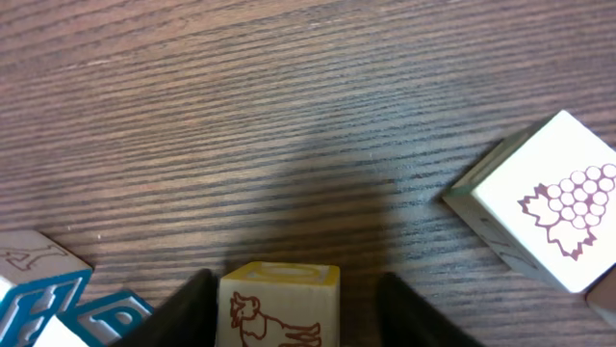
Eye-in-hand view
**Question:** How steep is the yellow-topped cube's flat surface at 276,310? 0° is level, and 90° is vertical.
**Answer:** 6°

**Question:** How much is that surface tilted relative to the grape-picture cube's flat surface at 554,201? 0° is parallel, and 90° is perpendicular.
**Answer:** 8°

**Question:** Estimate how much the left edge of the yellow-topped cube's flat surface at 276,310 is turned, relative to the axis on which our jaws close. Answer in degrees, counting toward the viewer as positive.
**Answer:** -3

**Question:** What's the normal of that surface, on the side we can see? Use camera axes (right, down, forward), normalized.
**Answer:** [-0.05, -0.13, -0.99]

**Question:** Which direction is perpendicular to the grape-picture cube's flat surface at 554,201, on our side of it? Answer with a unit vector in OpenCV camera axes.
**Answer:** [-0.19, -0.11, -0.98]

